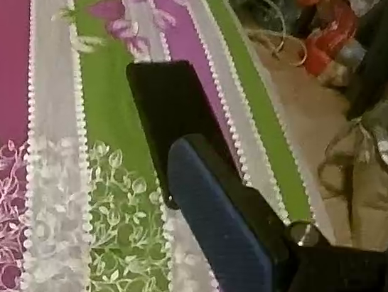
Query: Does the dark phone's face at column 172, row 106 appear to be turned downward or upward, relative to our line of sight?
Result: up
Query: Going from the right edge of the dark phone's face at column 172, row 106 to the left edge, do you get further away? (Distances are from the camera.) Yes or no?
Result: no
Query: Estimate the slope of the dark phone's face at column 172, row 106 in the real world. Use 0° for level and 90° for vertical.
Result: 2°
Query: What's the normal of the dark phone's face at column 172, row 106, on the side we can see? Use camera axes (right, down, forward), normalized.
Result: [0.33, -0.57, -0.76]
